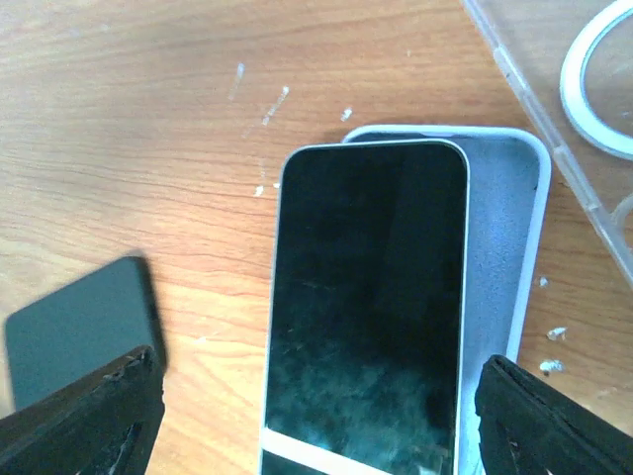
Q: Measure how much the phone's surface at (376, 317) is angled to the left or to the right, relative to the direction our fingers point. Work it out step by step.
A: Normal (right, down, forward): x=-0.37, y=-0.08, z=-0.92
Fingers: x=0.01, y=-0.47, z=0.88
Result: 24° to the left
